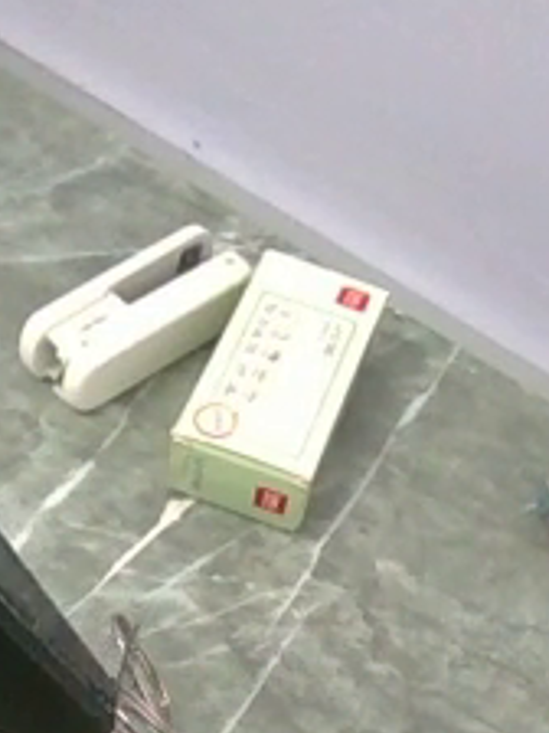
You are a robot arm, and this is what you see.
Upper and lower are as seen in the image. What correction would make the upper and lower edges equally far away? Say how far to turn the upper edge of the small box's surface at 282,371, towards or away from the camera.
Turn it towards the camera by 44 degrees
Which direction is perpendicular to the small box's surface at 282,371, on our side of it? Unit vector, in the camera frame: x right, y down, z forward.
x=0.13, y=-0.70, z=-0.71
